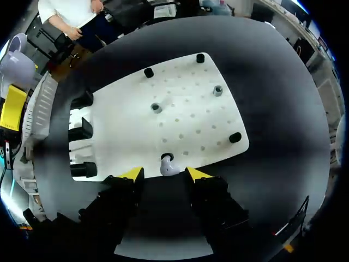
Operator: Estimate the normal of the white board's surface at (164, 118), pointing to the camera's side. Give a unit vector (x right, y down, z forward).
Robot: x=-0.14, y=-0.18, z=-0.97
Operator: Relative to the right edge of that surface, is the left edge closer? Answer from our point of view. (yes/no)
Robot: no
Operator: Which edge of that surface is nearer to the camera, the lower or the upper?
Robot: lower
